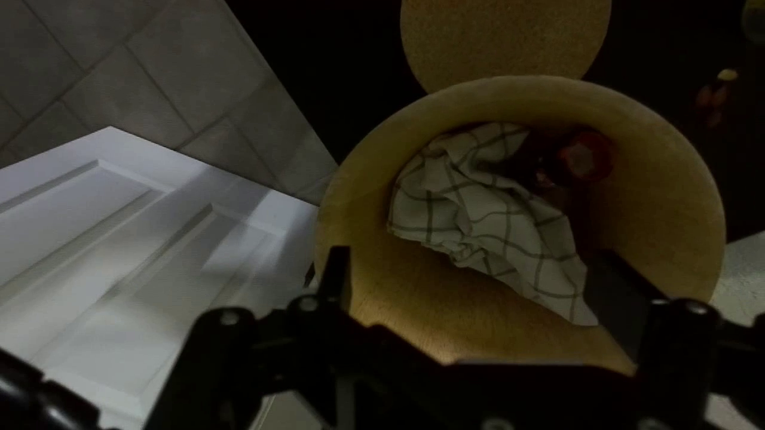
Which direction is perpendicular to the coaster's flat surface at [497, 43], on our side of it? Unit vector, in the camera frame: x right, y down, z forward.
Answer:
[-0.14, 0.44, -0.89]
